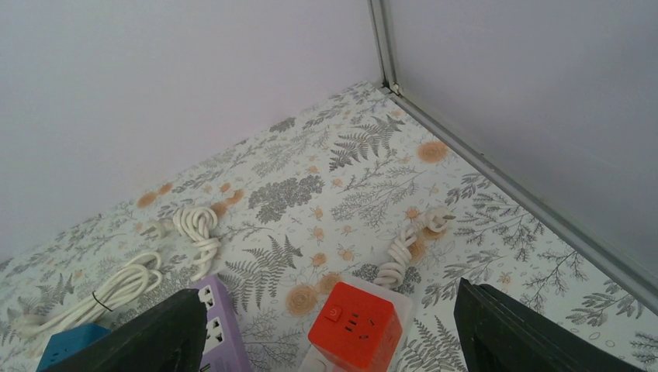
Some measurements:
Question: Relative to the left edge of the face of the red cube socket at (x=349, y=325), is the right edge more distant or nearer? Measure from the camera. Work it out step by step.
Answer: Normal (right, down, forward): x=-0.25, y=-0.66, z=-0.70
Result: nearer

